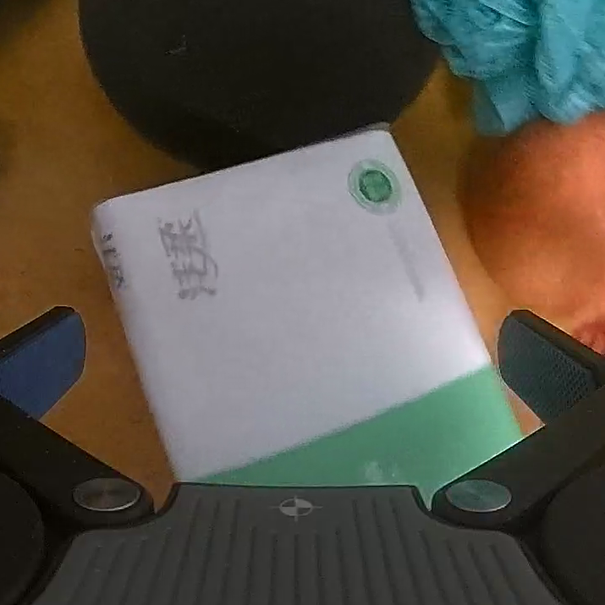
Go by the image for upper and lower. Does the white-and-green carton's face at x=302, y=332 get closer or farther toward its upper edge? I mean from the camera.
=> farther
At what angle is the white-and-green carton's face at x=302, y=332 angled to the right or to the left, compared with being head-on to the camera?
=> 11° right
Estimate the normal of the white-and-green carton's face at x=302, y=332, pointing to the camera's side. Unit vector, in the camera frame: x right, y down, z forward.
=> [0.19, -0.21, -0.96]
